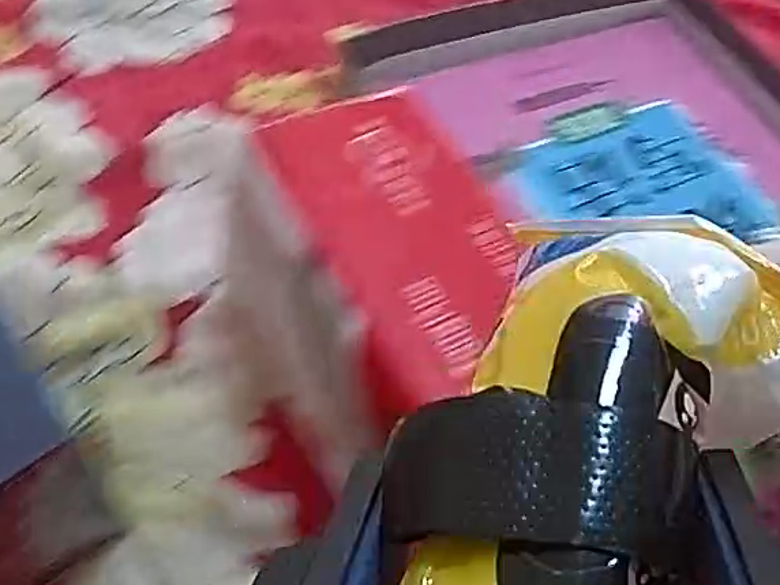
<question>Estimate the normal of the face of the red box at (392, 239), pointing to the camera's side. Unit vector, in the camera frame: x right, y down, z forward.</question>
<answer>[0.18, -0.56, -0.81]</answer>
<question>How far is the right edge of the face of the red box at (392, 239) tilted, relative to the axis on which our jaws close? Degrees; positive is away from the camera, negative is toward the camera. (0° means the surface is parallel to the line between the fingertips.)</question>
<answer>18</answer>
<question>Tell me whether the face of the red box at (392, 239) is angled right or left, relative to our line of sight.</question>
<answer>Right.</answer>
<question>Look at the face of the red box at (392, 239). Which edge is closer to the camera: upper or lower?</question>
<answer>Lower.</answer>
